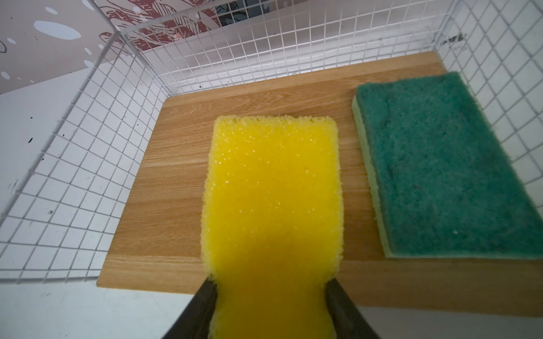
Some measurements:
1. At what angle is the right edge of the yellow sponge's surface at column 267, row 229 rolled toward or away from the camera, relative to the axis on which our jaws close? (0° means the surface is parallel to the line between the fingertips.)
toward by 4 degrees
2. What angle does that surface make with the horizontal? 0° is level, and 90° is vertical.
13 degrees
